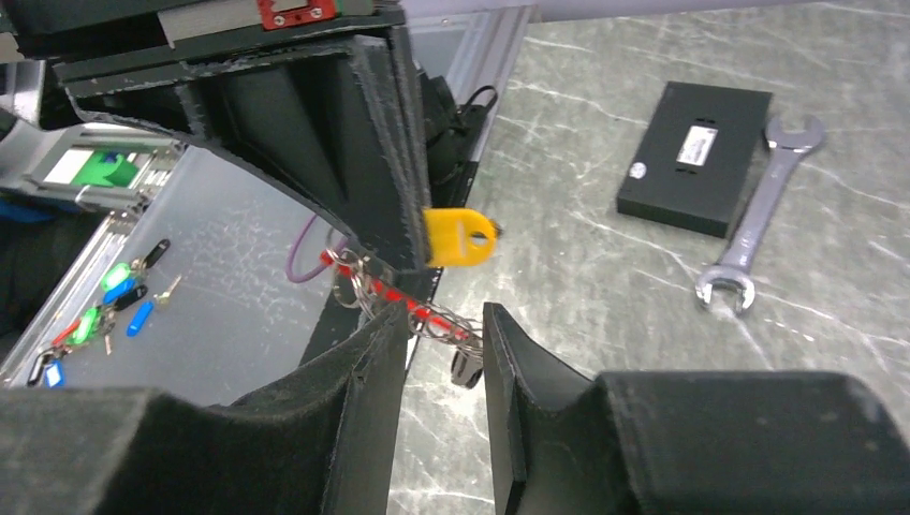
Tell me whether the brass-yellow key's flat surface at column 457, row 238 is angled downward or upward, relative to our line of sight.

Down.

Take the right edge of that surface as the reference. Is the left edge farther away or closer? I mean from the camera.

Farther away.

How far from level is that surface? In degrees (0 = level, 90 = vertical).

52 deg.

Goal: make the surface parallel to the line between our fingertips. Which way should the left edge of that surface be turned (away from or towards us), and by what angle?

Turn it towards us by 7 deg.

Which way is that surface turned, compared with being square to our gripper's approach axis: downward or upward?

Up.

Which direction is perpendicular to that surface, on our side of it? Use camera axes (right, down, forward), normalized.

x=-0.15, y=0.39, z=-0.91

